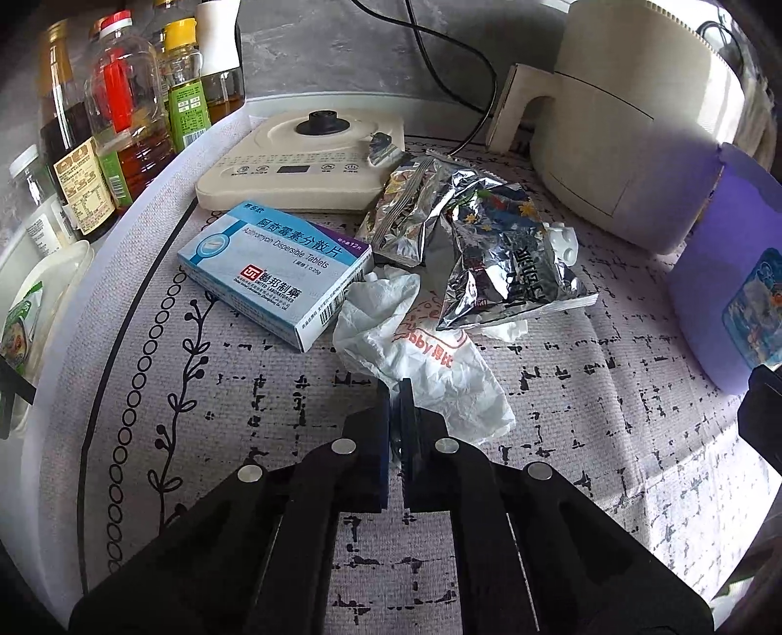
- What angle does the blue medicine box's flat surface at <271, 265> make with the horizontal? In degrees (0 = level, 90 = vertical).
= 0 degrees
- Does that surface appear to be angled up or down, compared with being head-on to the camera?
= up
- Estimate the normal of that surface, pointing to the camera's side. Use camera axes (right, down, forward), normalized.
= [0.09, -0.60, -0.80]
